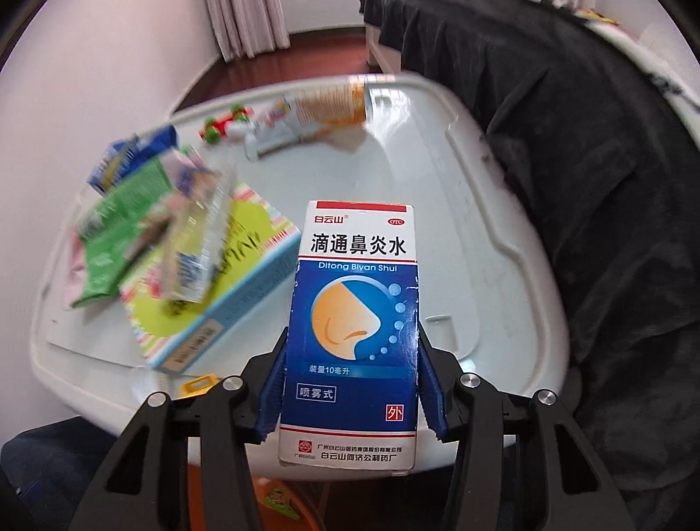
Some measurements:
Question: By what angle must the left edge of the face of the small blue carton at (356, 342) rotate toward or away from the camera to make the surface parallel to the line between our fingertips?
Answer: 0 degrees

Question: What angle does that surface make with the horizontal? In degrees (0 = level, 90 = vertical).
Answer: 5 degrees

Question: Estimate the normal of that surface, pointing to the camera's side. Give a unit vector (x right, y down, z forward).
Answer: (-0.01, -0.39, -0.92)

